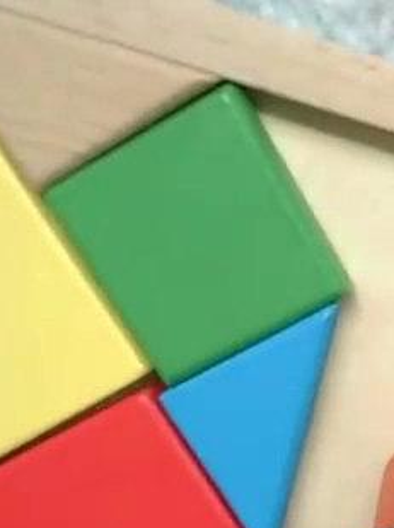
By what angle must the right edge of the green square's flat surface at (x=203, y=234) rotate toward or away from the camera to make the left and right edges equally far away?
Turn it 19 degrees away from the camera
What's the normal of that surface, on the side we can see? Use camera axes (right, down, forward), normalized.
x=-0.34, y=0.08, z=-0.94
